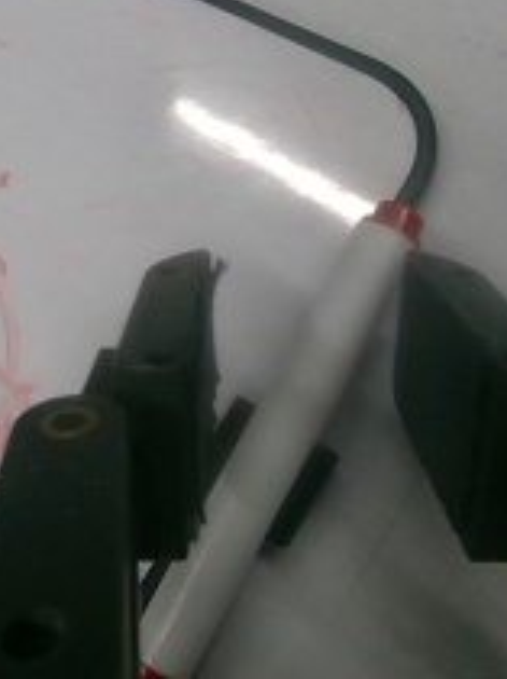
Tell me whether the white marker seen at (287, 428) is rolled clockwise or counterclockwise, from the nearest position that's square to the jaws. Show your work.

Ends: upper (405, 207); lower (157, 672)
Axis, lower to upper (right, down, forward): [0.48, -0.85, 0.19]
Fingers: [-0.01, -0.37, 0.93]
Result: CW

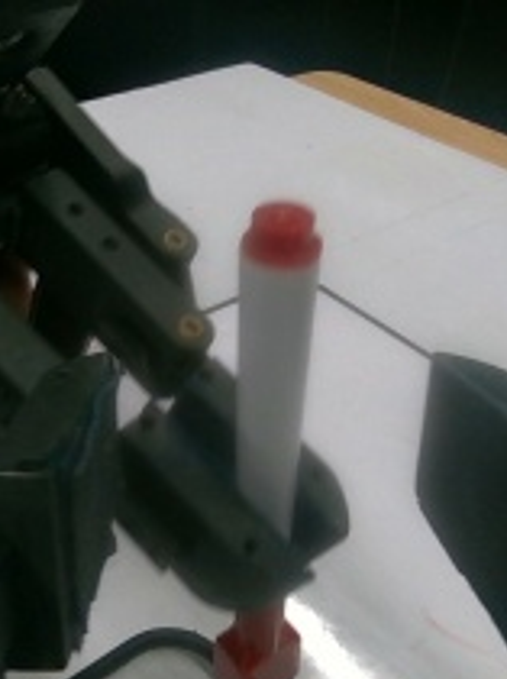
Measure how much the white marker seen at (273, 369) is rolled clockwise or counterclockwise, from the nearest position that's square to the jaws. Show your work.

Ends: lower (261, 533); upper (286, 202)
Axis, upper to lower (right, down, forward): [-0.04, 0.85, 0.52]
Fingers: [-0.06, -0.24, 0.97]
Result: 0 degrees

